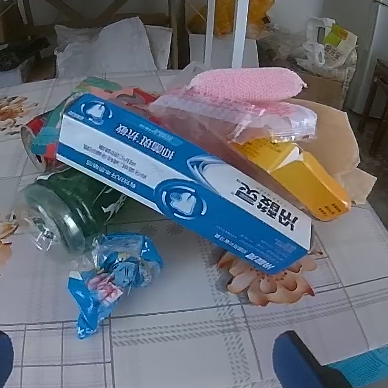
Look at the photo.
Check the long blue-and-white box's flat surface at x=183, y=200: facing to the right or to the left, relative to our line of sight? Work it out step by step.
Normal (right, down, forward): (-0.25, 0.66, -0.71)
Result: left
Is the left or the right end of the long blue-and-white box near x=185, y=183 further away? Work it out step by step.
Ends: left x=60, y=119; right x=305, y=255
Axis, right to left (right, down, forward): (-0.86, -0.48, -0.16)
Result: right
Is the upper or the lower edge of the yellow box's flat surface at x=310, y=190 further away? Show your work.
Normal (right, down, forward): (-0.27, 0.80, -0.54)
Result: lower
